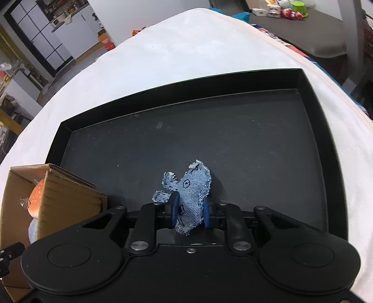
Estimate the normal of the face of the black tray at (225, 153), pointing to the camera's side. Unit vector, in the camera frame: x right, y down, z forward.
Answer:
x=-0.31, y=-0.40, z=-0.86
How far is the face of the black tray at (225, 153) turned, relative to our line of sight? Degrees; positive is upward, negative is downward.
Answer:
23
